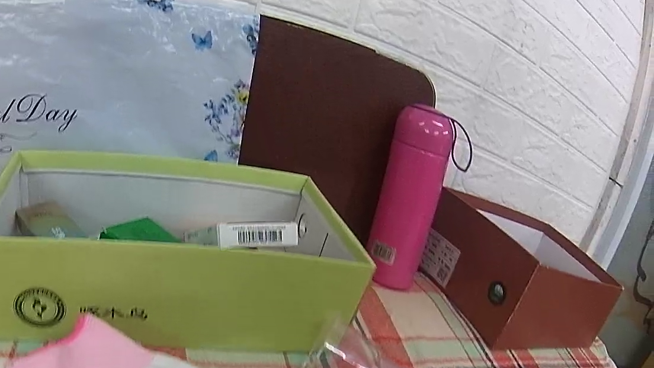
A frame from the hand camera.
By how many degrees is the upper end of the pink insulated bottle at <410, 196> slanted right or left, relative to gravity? left by 7°
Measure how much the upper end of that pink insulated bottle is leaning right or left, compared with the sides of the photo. right by 14°
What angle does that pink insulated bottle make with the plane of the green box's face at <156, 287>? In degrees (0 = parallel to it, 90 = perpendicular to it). 9°
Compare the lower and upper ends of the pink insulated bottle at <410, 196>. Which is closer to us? upper
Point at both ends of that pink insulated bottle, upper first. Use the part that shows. <430, 106> and <384, 286>
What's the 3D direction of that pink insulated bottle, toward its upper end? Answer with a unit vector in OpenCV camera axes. x=0.21, y=-0.96, z=-0.21
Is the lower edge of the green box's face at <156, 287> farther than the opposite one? yes
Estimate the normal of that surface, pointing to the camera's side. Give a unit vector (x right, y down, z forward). x=0.34, y=0.42, z=-0.84
